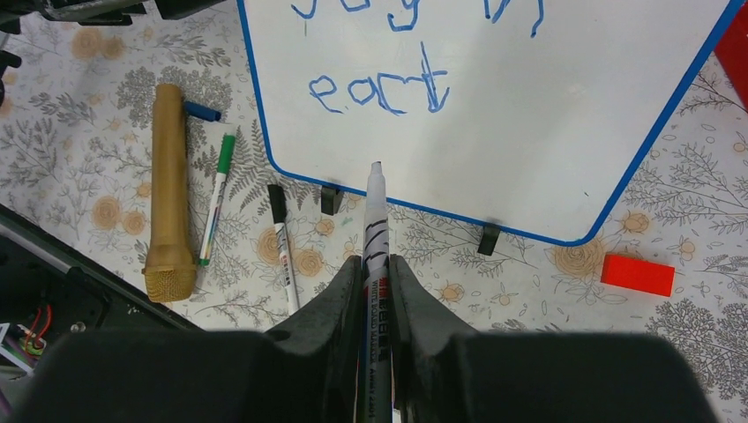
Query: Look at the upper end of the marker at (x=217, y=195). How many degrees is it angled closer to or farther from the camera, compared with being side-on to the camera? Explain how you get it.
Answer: Ends: upper (x=232, y=124); lower (x=203, y=266)
Axis, lower to upper (right, down, forward): (0.17, -0.98, 0.09)
Result: 3° farther
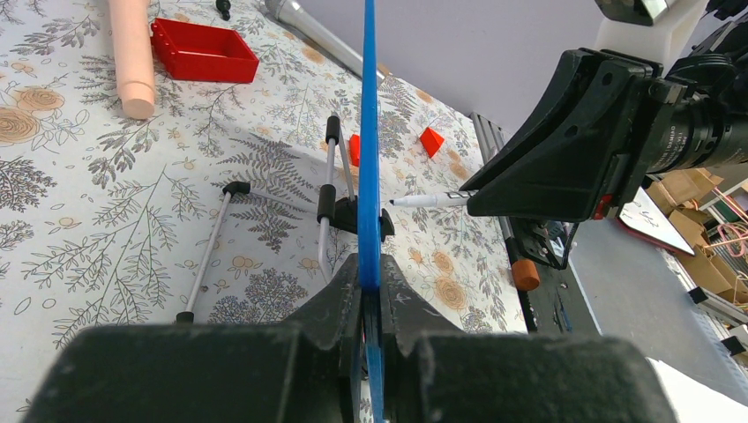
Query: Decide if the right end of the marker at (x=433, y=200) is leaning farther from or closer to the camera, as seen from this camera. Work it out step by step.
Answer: Ends: right (x=478, y=197); left (x=390, y=203)
Axis, left to right (right, down, forward): (0.99, -0.07, 0.12)
Result: farther
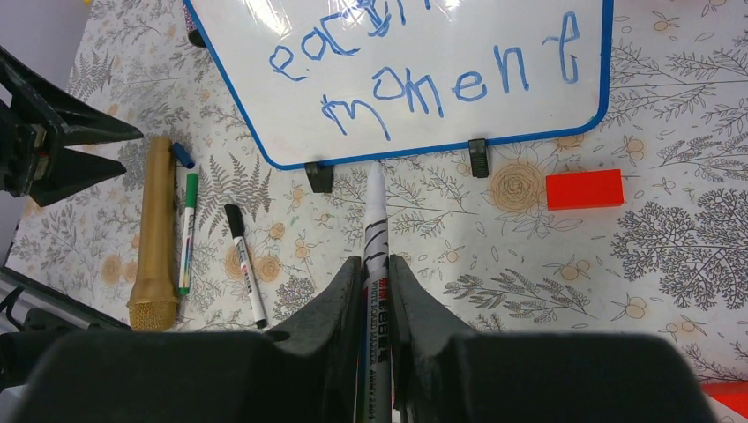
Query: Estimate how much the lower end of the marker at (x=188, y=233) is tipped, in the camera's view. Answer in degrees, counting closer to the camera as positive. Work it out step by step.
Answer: Ends: lower (x=183, y=294); upper (x=193, y=173)
Axis, upper to lower (right, down, forward): (0.02, 0.98, -0.22)
Result: 9
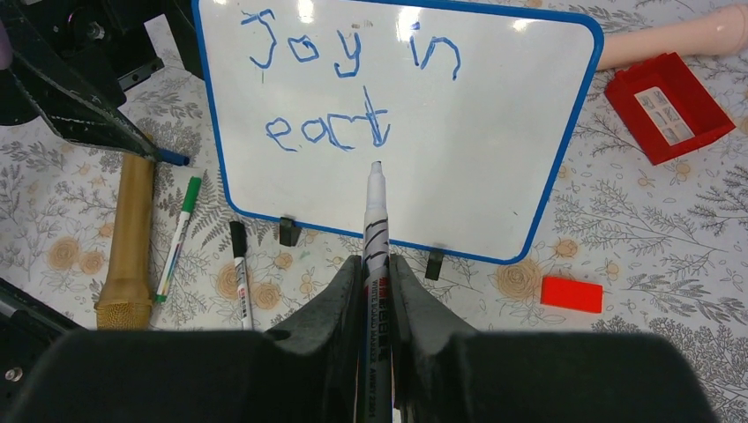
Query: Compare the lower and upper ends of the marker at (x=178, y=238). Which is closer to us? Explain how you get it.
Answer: Ends: lower (x=159, y=303); upper (x=197, y=177)
Axis, upper to lower (right, down, forward): (-0.15, 0.94, -0.30)
Result: lower
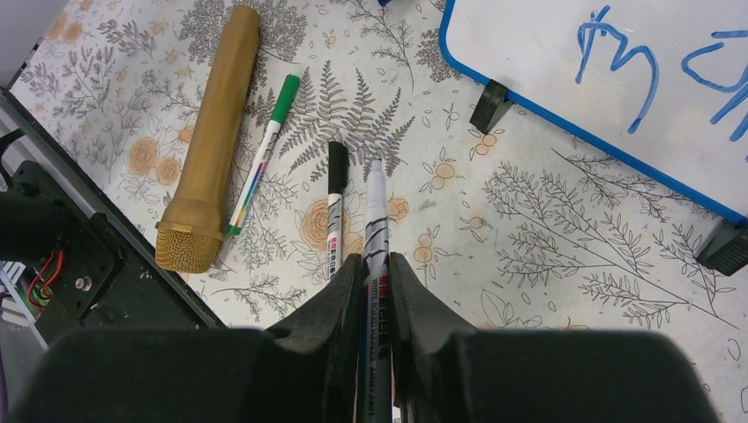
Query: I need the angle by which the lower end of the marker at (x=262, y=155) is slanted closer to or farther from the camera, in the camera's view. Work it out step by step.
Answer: Ends: lower (x=230, y=235); upper (x=294, y=75)
Axis, upper to lower (right, down, forward): (-0.34, 0.93, -0.10)
Result: 8° closer
